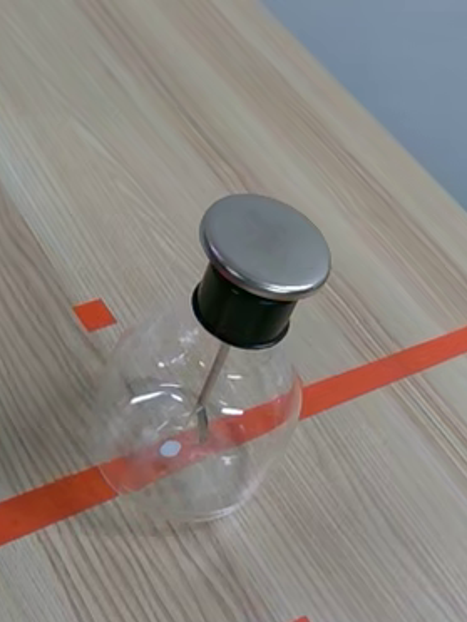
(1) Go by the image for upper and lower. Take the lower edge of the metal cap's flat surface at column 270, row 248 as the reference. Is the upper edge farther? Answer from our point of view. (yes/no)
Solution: yes
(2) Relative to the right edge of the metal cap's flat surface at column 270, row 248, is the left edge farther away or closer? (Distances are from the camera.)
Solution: closer
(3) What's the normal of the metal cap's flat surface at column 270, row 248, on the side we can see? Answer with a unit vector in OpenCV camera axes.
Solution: (0.26, -0.65, -0.72)
